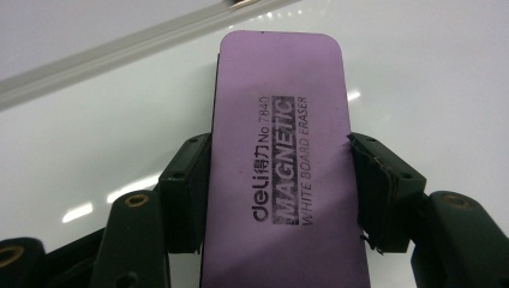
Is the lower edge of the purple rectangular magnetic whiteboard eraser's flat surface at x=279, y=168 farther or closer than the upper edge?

closer

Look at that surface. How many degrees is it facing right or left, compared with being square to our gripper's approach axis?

4° right

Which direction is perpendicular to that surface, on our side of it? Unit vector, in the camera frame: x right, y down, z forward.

x=0.05, y=-0.35, z=-0.94

